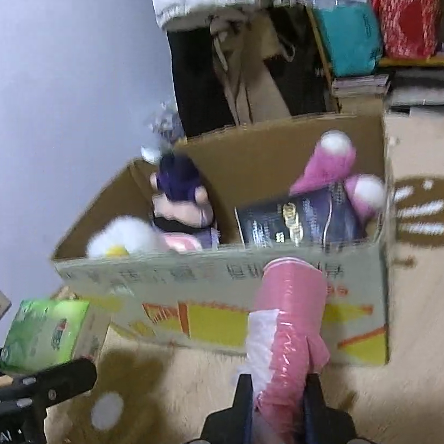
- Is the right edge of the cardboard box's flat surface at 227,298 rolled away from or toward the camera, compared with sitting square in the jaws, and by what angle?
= toward the camera by 13°
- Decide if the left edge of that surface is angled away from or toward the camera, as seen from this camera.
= away from the camera
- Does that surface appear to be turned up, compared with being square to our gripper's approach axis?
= nope
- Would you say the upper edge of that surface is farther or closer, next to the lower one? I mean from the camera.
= closer
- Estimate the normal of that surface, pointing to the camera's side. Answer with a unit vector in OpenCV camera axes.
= [-0.33, 0.67, -0.67]
